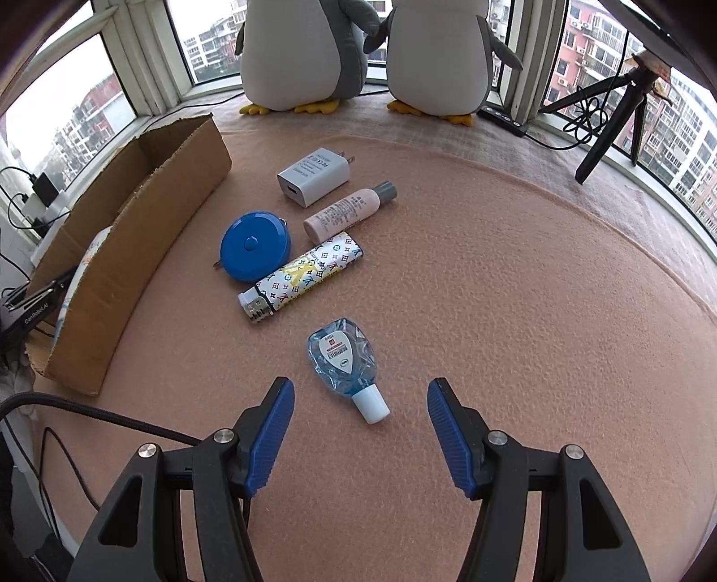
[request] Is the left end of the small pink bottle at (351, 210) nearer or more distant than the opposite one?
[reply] Nearer
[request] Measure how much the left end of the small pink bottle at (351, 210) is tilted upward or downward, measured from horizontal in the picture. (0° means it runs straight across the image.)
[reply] 29 deg down
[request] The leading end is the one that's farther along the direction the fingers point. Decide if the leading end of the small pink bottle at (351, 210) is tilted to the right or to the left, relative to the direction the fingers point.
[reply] Right
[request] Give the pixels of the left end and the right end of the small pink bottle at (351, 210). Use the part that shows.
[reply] (307, 235) and (395, 187)
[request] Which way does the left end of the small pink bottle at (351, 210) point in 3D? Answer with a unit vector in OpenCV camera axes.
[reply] x=-0.76, y=0.55, z=-0.34
